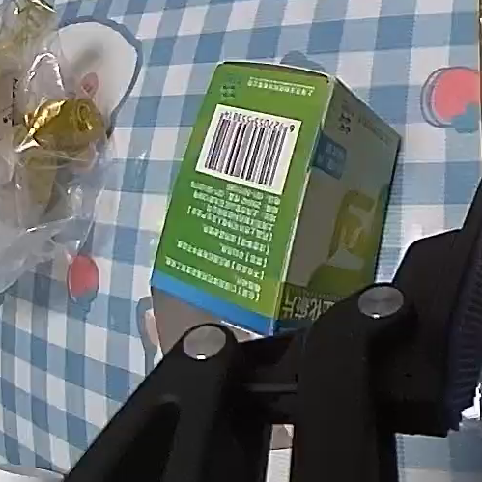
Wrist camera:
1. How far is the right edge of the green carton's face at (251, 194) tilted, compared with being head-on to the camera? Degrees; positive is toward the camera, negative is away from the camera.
34
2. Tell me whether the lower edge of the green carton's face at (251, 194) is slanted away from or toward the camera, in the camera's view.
toward the camera
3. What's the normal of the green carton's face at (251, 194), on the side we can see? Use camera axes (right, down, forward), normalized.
x=-0.57, y=-0.17, z=-0.80
